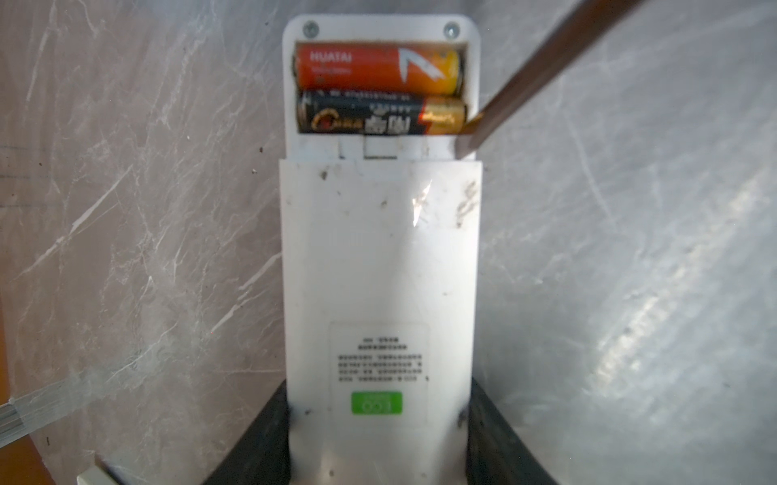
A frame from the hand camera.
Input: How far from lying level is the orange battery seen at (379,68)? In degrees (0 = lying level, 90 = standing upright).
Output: 26 deg
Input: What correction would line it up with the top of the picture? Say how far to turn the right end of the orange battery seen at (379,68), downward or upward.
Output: turn it up by 5 deg
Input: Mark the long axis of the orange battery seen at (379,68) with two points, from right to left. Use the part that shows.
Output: (462,75) and (293,62)
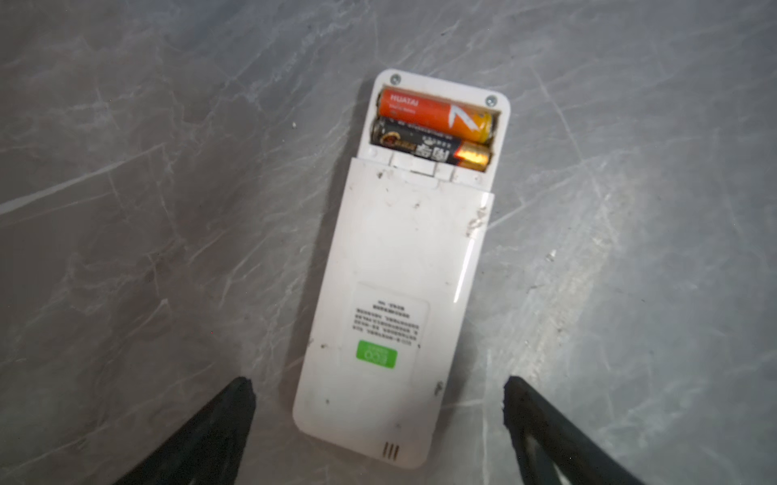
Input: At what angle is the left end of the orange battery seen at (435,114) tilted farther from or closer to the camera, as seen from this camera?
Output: 0 deg
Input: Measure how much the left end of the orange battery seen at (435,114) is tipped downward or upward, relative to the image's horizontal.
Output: up by 16 deg
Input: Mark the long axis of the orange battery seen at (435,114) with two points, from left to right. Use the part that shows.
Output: (379,99) and (493,130)
